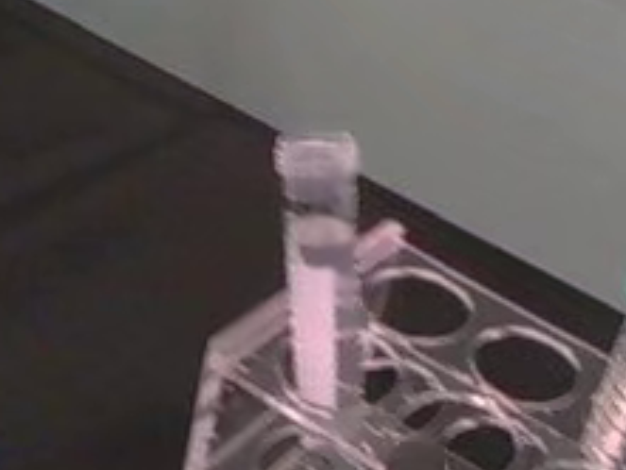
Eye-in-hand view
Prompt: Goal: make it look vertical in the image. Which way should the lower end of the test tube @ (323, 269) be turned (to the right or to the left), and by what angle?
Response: turn it 4 degrees left

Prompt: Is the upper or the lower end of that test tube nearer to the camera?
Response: upper

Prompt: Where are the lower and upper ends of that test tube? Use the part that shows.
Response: (333, 411) and (314, 132)

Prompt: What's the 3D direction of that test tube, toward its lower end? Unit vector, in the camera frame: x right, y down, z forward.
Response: [0.07, 0.89, 0.46]

